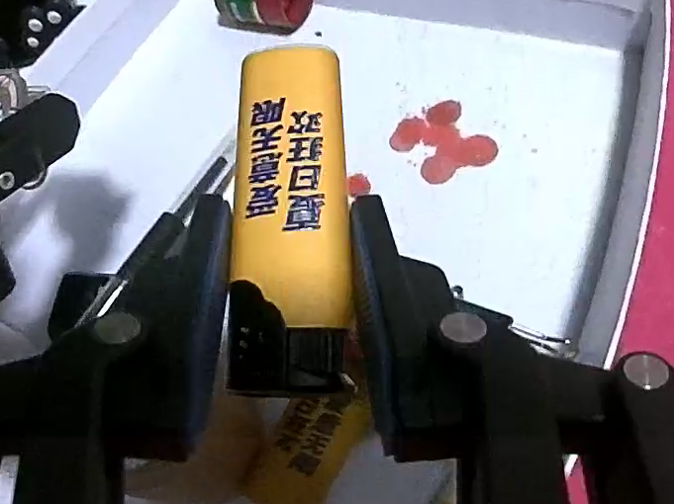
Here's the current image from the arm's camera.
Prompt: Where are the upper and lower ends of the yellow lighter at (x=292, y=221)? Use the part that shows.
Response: (x=293, y=45) and (x=290, y=395)

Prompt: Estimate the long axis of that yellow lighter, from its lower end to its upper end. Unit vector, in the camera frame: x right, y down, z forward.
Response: [-0.03, -0.92, 0.40]

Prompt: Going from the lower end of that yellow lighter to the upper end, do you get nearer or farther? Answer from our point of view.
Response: farther

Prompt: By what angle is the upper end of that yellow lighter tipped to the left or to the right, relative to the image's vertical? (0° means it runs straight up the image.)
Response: 0 degrees

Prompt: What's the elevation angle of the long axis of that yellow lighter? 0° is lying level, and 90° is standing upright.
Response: 3 degrees

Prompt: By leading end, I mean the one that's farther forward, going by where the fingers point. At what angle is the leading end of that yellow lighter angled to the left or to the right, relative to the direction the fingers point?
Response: right by 1 degree

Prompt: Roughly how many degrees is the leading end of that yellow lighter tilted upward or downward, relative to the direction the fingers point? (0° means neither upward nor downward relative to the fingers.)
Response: up by 33 degrees

